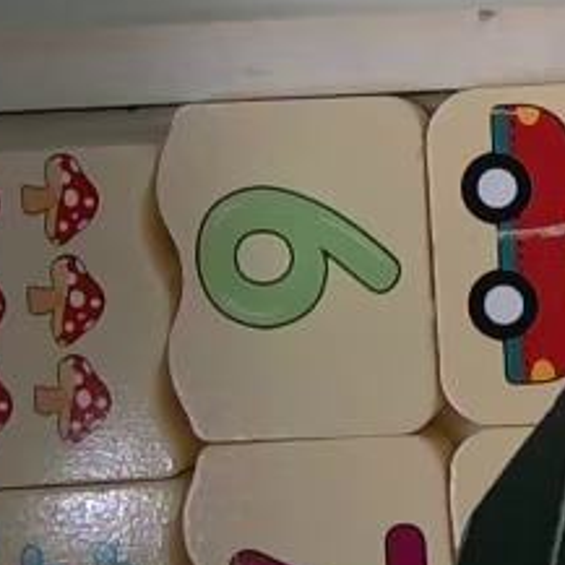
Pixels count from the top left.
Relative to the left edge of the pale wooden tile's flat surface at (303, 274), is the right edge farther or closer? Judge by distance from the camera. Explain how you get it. Normal (right, down, forward): x=-0.41, y=0.08, z=-0.91
Result: Closer.
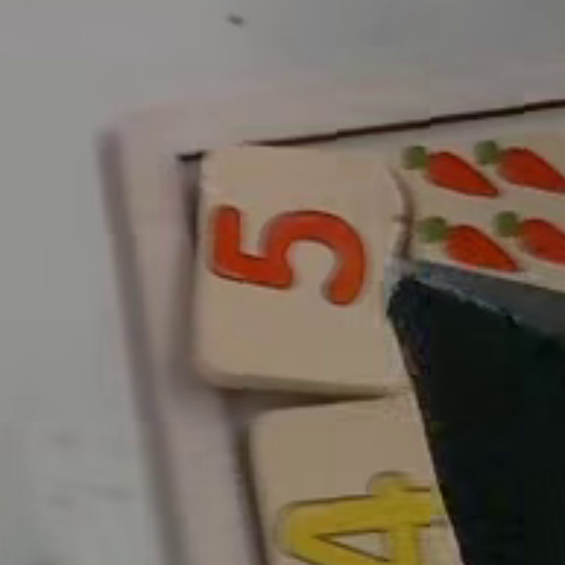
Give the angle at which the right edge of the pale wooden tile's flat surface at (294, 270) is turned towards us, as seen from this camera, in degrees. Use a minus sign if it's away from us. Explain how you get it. Normal (right, down, forward): x=0.09, y=-0.36, z=-0.93
Result: -6
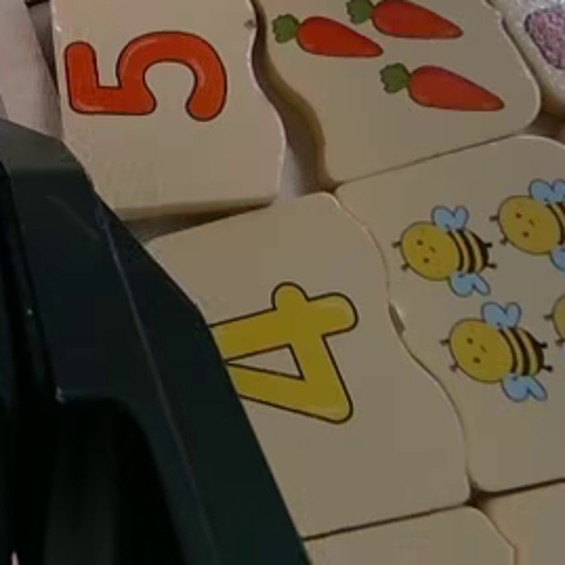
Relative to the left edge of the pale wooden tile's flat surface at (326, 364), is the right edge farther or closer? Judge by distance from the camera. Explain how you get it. Normal (right, down, forward): x=0.14, y=-0.16, z=-0.98
Result: Farther.
